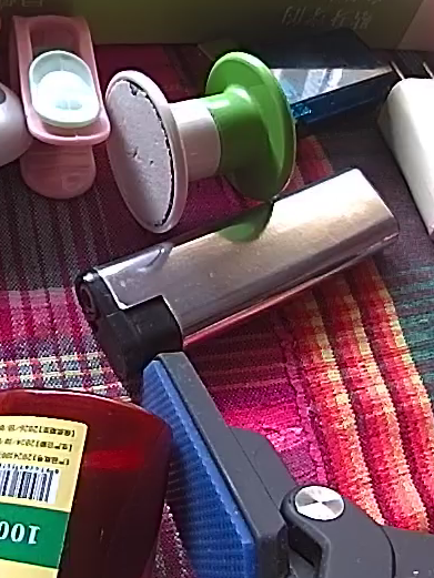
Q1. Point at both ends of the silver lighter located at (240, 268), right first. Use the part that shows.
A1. (386, 197) and (91, 333)

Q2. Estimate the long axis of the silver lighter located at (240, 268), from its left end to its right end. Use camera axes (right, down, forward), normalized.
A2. (0.78, -0.35, 0.52)

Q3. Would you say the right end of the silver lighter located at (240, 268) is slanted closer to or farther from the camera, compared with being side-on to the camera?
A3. Farther

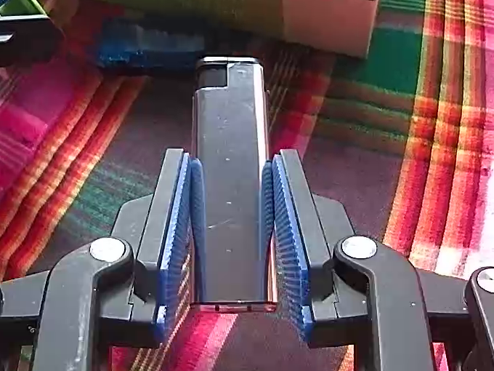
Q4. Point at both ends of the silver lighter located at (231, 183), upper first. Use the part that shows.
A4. (229, 56) and (233, 310)

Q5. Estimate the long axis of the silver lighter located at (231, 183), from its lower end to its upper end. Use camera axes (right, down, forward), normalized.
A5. (-0.03, -0.92, 0.39)

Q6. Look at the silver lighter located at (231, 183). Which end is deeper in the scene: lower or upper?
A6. Upper

